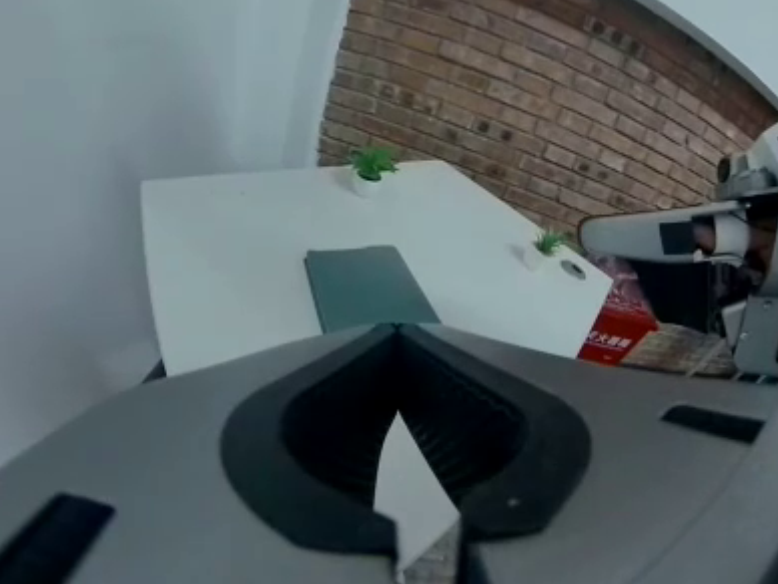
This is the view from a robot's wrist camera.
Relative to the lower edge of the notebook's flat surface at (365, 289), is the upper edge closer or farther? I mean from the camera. farther
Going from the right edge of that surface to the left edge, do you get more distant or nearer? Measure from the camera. nearer
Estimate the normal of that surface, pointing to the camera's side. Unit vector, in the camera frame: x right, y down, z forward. [0.27, -0.64, -0.72]
